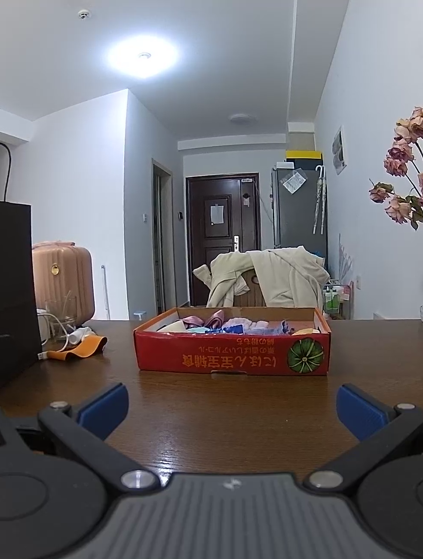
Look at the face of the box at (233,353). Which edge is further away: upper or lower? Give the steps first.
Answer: Normal (right, down, forward): (-0.22, 0.15, -0.96)
Result: The lower edge.
